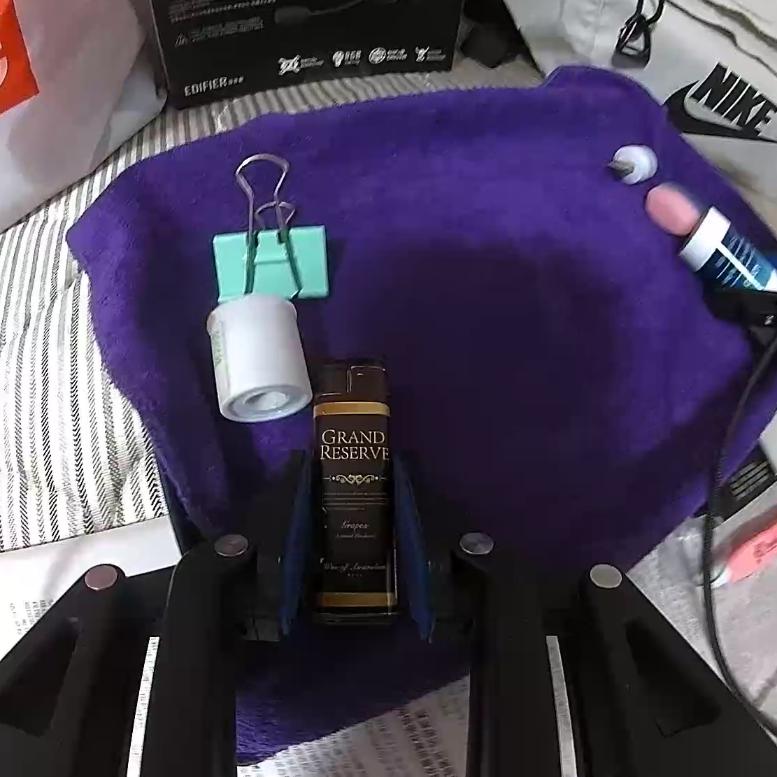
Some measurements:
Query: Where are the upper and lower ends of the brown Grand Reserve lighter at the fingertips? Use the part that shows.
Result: (345, 360) and (361, 621)
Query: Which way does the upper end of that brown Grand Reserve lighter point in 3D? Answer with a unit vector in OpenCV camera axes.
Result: [-0.10, -0.90, 0.41]
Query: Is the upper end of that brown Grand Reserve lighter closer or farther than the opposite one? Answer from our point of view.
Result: Farther
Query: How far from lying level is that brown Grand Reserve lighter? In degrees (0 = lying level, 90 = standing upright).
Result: 1°
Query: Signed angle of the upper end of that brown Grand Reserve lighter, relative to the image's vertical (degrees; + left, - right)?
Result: 3
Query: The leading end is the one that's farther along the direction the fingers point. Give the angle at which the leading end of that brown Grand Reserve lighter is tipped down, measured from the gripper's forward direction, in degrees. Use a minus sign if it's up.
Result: -45
